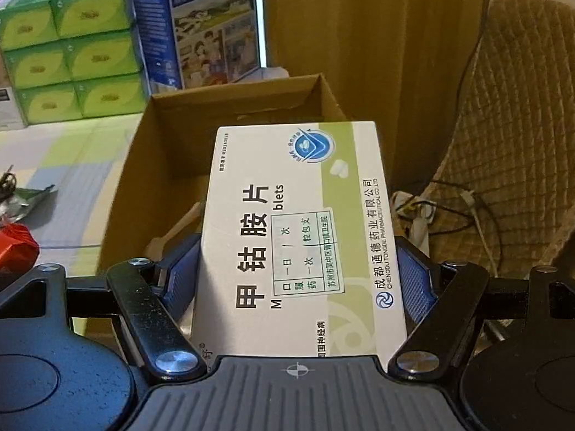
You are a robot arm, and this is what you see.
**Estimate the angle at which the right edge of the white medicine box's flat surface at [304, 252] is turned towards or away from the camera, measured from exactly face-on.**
3° towards

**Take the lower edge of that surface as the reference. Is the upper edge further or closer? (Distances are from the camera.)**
Further

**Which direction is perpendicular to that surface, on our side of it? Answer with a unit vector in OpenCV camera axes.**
x=-0.09, y=-0.51, z=-0.86

